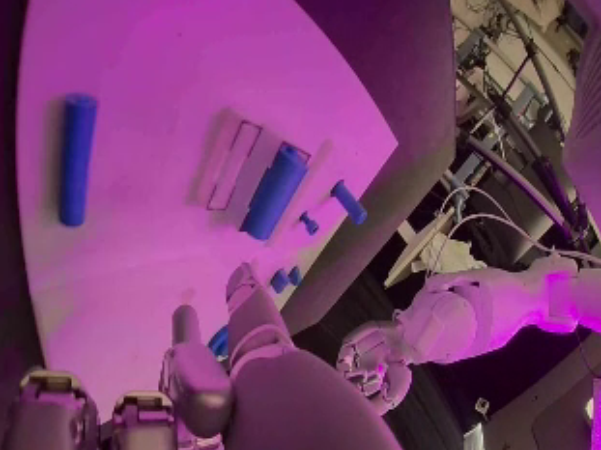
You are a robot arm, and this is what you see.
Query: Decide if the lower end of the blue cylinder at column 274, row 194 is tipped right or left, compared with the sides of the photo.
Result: Left
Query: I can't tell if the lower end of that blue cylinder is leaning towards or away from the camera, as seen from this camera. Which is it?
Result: Away
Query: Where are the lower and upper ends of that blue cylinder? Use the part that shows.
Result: column 251, row 237 and column 297, row 151
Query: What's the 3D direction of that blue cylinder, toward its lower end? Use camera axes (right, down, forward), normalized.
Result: x=-0.57, y=0.71, z=0.41
